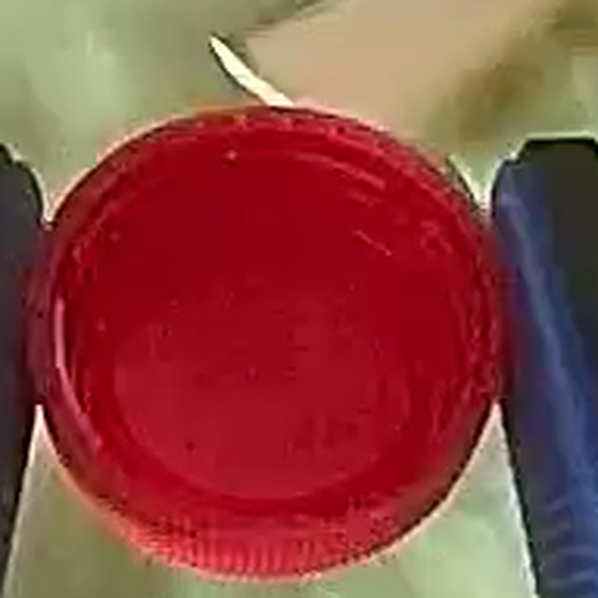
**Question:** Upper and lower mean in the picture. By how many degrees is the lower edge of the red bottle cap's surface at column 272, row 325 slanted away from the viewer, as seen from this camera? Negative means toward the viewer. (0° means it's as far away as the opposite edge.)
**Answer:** -7

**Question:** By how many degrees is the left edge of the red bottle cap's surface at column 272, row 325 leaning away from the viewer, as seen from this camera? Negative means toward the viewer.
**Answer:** -4

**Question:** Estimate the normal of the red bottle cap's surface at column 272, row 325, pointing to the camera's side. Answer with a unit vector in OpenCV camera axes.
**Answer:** x=0.07, y=-0.13, z=-0.99

